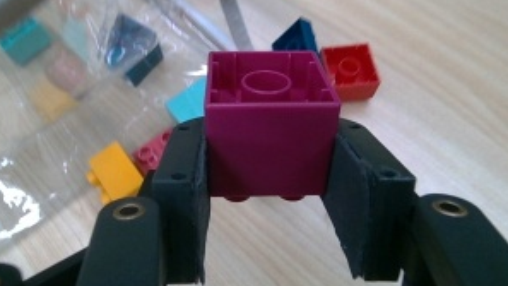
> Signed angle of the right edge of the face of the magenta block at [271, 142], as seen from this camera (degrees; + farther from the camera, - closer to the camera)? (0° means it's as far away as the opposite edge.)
5
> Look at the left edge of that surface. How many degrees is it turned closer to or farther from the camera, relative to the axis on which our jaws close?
1 degree farther
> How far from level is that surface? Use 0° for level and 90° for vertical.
55 degrees
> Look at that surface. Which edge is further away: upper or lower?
Lower
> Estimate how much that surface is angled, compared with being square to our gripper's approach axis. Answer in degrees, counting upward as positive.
-10
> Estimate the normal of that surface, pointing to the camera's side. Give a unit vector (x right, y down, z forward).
(0.04, 0.52, -0.85)
